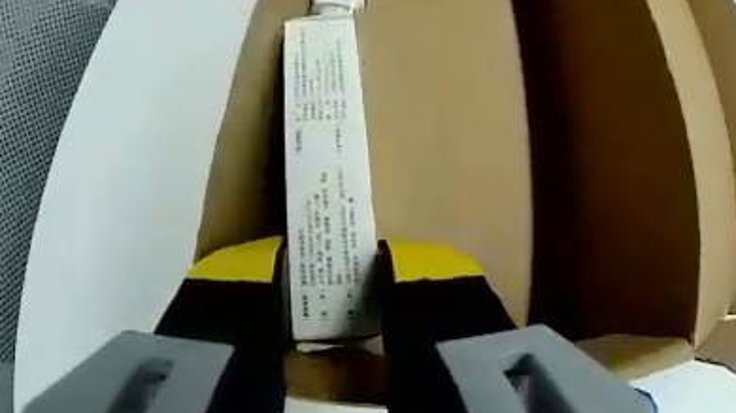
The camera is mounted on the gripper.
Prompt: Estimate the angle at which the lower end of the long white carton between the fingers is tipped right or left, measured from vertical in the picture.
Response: right by 2 degrees

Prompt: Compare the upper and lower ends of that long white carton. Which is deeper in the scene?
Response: upper

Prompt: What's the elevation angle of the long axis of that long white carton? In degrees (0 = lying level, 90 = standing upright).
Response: 0 degrees

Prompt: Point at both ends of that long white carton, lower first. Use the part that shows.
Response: column 332, row 339 and column 322, row 17

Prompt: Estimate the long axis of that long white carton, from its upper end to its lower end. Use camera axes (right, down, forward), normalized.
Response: (0.07, 0.98, -0.18)

